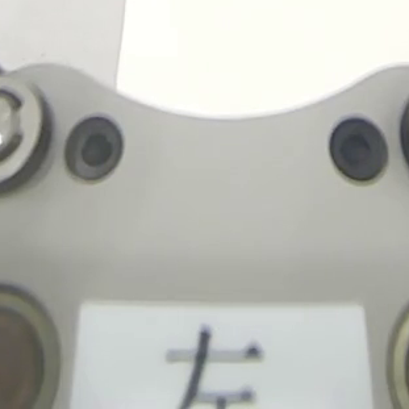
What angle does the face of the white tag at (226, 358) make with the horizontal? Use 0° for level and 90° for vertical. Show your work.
Normal (right, down, forward): (0.04, -0.14, -0.99)
Up: (-0.20, -0.08, -0.98)
Result: 14 deg

